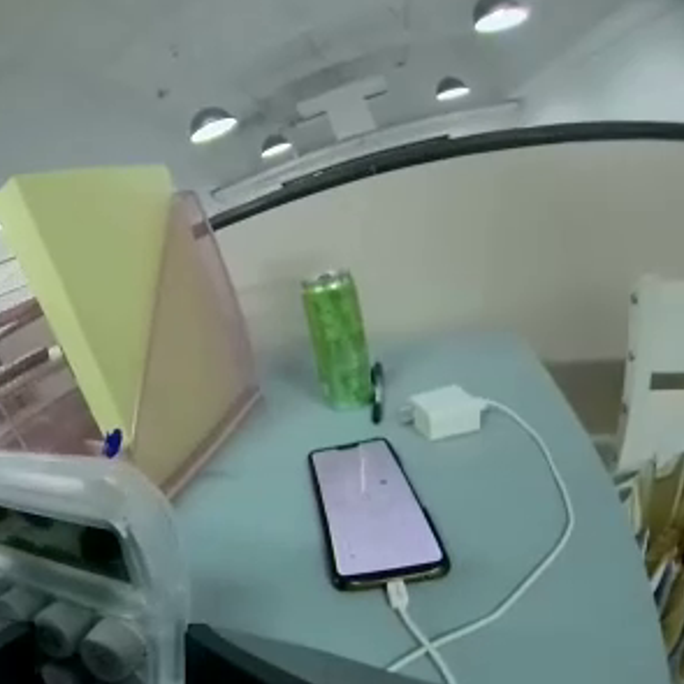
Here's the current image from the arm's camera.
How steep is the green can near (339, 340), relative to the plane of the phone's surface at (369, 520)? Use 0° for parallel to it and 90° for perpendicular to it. 88 degrees.
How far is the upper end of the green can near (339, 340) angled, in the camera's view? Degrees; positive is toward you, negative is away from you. 21
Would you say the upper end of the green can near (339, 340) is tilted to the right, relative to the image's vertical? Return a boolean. False
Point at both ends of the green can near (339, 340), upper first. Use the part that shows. (325, 272) and (349, 408)
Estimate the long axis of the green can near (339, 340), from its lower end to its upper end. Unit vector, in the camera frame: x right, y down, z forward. x=-0.16, y=-0.92, z=-0.35
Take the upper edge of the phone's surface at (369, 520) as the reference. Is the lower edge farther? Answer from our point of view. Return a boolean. False
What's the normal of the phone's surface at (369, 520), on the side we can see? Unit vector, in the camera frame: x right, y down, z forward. x=-0.17, y=-0.94, z=-0.31
